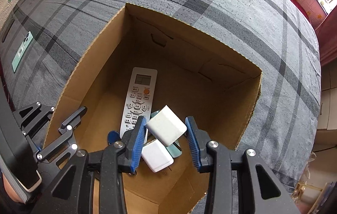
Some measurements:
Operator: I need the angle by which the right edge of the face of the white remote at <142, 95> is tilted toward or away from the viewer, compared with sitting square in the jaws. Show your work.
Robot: Normal (right, down, forward): x=0.04, y=-0.18, z=-0.98
Line between the fingertips: x=1.00, y=0.00, z=0.02
Result: 1 degree away
